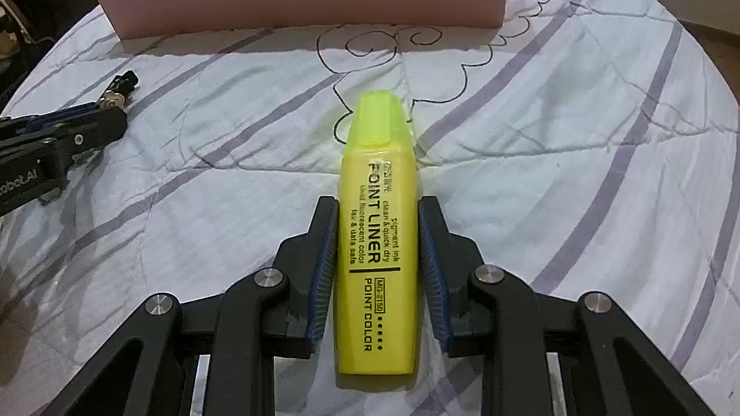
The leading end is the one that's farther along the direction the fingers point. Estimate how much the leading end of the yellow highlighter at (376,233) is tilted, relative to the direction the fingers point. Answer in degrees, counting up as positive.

39

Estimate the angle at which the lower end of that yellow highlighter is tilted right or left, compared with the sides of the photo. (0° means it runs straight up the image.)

1 degree left

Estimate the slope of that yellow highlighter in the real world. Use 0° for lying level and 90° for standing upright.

6 degrees

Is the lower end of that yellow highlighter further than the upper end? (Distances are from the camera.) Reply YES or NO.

NO

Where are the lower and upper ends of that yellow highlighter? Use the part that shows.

(373,374) and (378,90)

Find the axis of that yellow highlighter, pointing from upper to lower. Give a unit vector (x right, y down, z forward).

(-0.02, 0.93, -0.38)

